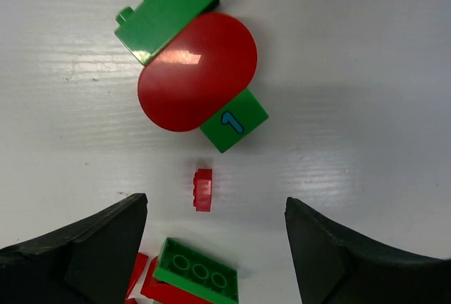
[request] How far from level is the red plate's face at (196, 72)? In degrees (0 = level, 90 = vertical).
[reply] 0°
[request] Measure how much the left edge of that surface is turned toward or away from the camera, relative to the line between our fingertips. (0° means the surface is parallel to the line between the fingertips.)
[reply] 0°
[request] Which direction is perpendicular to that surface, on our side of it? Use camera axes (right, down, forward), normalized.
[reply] [-0.01, 0.34, -0.94]
